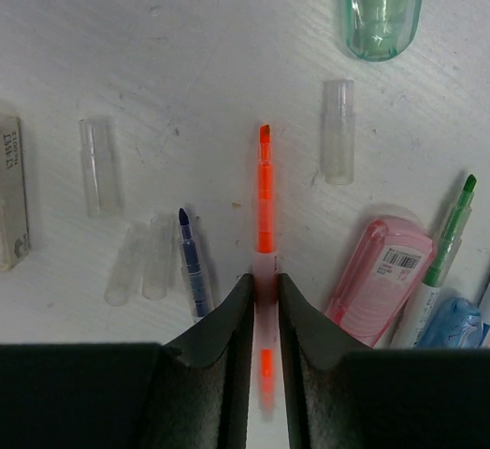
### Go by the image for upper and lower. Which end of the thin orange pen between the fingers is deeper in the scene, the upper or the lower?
lower

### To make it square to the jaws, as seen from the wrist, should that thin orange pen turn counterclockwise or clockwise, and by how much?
0°

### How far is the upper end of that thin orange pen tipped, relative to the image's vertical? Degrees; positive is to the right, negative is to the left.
0

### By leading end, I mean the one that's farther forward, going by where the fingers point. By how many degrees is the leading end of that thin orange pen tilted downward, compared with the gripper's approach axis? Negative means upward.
-63

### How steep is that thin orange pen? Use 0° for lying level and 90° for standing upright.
4°

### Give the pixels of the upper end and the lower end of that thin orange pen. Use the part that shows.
<265, 124> and <266, 413>

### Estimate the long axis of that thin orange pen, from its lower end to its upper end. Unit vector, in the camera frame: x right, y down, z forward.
x=-0.02, y=-0.93, z=-0.37

